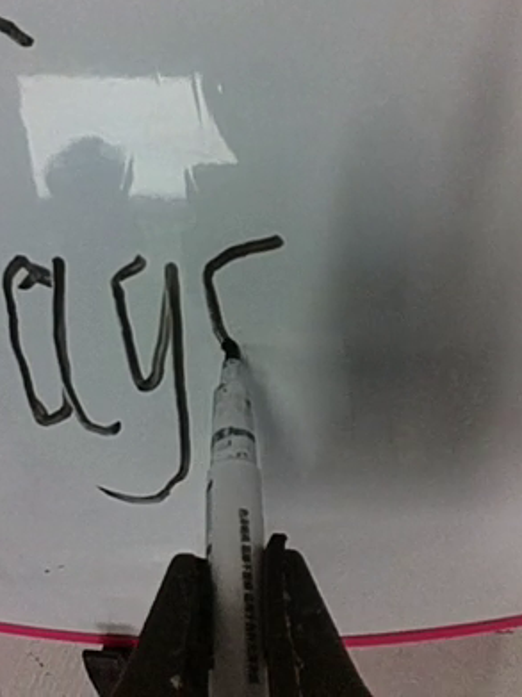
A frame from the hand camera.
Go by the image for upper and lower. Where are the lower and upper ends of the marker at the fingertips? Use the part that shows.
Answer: <239, 696> and <230, 339>
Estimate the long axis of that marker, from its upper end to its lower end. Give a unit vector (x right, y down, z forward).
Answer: x=0.06, y=0.57, z=-0.82
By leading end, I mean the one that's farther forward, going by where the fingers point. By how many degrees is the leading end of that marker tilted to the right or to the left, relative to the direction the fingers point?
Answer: to the left by 1°
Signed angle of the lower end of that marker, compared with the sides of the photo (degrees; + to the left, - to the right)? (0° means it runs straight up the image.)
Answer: -1
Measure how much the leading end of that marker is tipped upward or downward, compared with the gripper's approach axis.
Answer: upward by 1°
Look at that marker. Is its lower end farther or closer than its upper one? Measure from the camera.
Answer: closer
